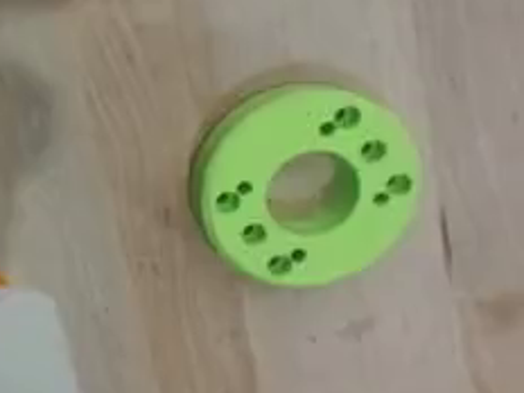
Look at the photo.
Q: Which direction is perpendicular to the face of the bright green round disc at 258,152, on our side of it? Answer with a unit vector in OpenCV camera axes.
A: [0.39, 0.27, -0.88]
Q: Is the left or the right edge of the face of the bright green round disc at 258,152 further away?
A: right
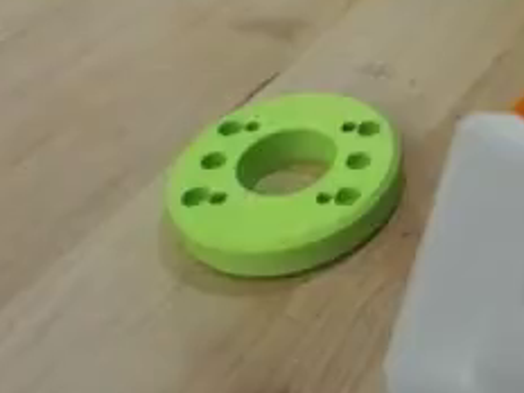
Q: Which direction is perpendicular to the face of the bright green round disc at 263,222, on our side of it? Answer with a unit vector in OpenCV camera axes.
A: [-0.23, -0.66, -0.72]
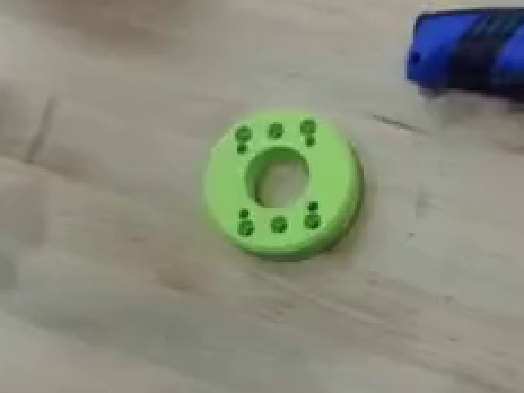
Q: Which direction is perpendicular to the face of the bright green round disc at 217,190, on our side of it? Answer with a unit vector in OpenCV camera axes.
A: [-0.31, -0.37, -0.87]
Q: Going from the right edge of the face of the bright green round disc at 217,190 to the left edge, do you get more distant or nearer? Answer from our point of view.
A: more distant
